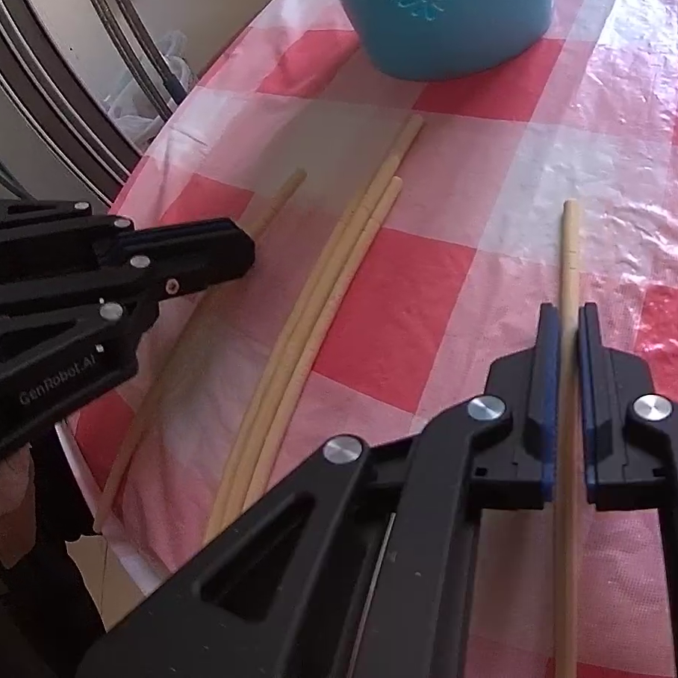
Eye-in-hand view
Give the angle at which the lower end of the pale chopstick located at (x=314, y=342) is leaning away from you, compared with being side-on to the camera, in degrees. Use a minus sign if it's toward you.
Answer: -4
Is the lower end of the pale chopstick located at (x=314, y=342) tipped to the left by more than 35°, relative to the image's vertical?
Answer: No
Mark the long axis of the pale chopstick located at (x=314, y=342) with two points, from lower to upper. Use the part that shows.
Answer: (x=248, y=511) and (x=400, y=178)
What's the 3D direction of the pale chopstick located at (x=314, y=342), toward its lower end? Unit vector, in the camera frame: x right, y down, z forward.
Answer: [-0.44, 0.89, -0.09]
